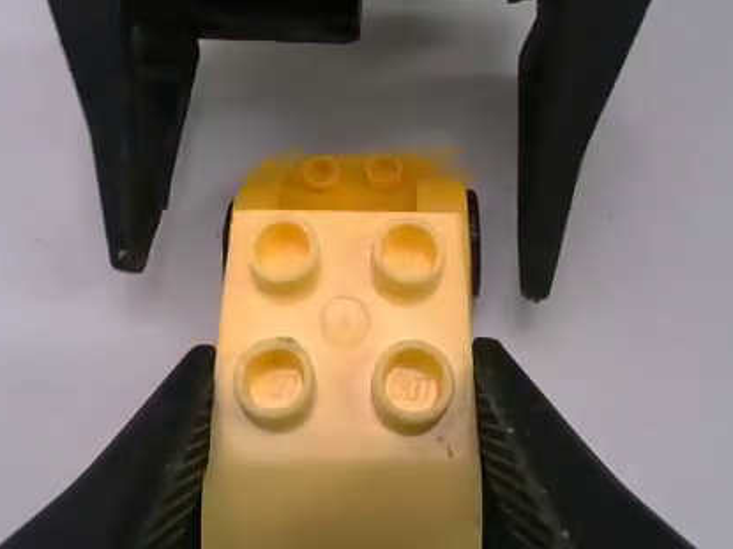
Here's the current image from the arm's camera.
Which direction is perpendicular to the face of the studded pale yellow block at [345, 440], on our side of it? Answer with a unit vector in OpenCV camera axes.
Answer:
[0.03, -0.37, -0.93]
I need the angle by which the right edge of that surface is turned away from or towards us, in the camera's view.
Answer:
0 degrees
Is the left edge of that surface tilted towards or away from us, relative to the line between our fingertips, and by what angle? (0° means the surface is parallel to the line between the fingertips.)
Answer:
1 degree towards
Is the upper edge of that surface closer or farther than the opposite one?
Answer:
Farther
